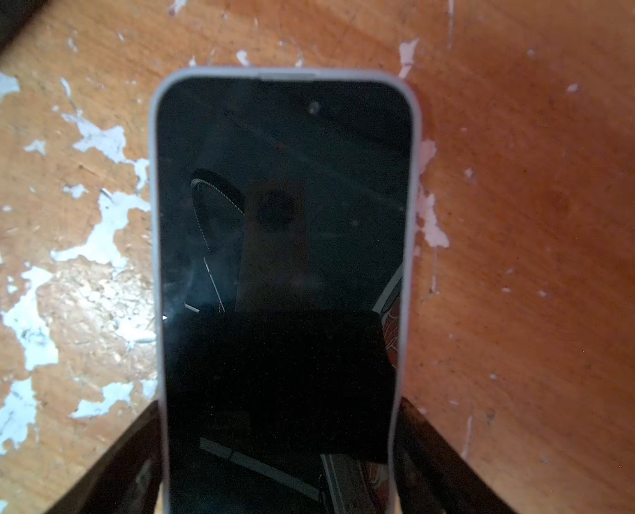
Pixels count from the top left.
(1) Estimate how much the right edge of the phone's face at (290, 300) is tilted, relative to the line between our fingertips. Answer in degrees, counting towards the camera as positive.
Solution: -1
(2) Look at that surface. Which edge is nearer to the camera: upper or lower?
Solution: Upper
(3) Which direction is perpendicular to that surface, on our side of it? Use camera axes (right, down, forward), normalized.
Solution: [0.15, 0.12, -0.98]
